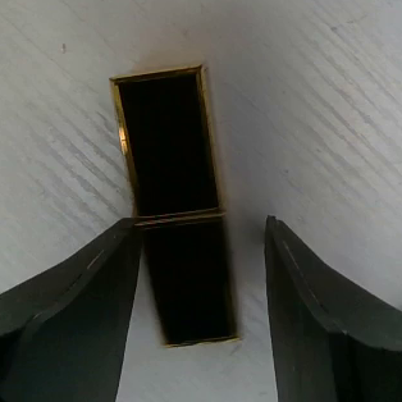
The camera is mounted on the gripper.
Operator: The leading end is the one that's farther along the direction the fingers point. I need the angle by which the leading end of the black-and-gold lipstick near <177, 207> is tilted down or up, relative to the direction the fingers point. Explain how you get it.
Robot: Ends: upper <149, 72>; lower <205, 344>
Axis, lower to upper (right, down, forward): x=-0.18, y=-0.93, z=-0.32
Fingers: x=0.03, y=-0.81, z=0.59
Result: 55 degrees up
